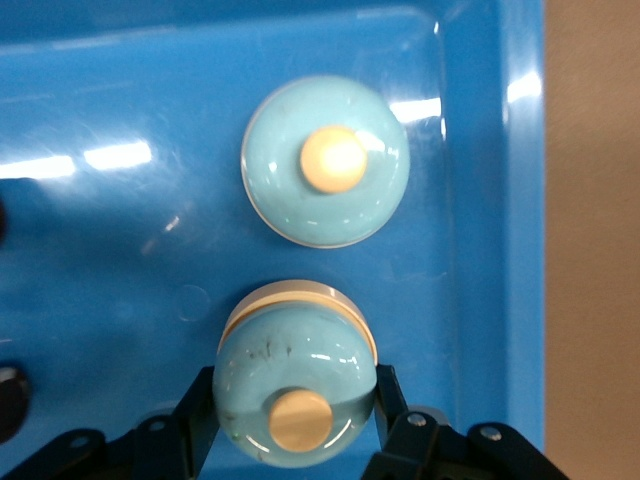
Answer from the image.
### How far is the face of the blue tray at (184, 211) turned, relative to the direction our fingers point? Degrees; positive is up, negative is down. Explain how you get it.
Normal (right, down, forward): [0.03, 0.18, -0.98]
Fingers: [0.00, -0.11, 0.99]
Result: -4

